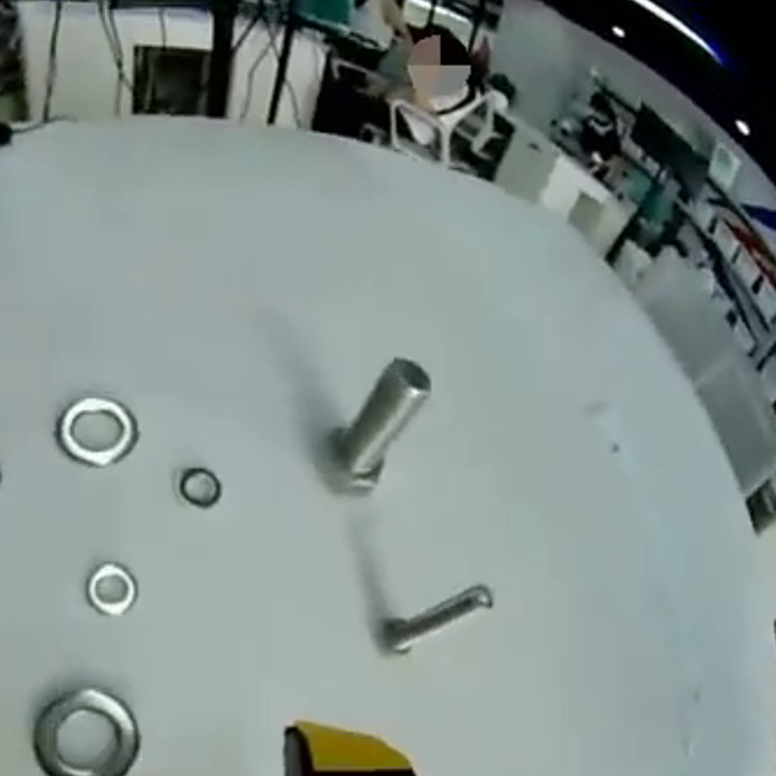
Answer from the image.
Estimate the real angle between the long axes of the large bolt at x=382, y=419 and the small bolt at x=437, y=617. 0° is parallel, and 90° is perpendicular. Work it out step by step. Ends: upper x=415, y=362; lower x=345, y=475
Axis, lower to upper (right, down, forward): x=0.44, y=-0.69, z=-0.57
Other ends: right x=491, y=589; left x=383, y=642
Other axis, left to right: x=0.46, y=-0.63, z=-0.62
Result: 5 deg
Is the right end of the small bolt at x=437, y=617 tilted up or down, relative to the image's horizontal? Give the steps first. Ends: right x=491, y=589; left x=383, y=642
Result: Up
